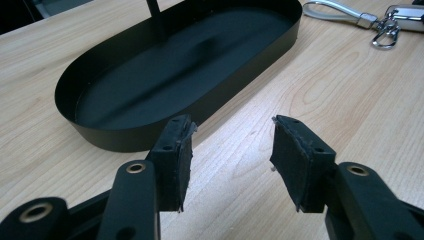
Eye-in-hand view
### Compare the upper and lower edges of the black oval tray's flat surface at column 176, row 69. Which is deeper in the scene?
The upper edge

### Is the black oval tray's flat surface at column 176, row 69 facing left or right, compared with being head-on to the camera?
Left

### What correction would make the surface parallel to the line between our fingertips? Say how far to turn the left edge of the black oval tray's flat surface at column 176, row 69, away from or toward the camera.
Turn it toward the camera by 5°

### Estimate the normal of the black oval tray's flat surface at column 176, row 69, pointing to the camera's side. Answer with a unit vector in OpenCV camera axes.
[-0.08, -0.64, -0.76]

